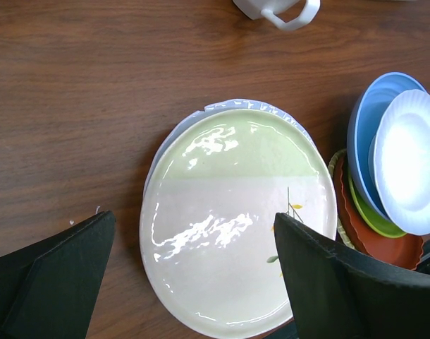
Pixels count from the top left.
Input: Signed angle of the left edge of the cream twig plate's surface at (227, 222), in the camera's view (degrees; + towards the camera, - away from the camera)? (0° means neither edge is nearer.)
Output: 30
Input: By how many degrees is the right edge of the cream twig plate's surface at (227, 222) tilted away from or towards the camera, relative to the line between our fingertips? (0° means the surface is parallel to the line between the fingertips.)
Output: 25° away from the camera
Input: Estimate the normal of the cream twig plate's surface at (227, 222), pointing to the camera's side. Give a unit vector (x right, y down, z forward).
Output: [0.45, -0.04, -0.89]
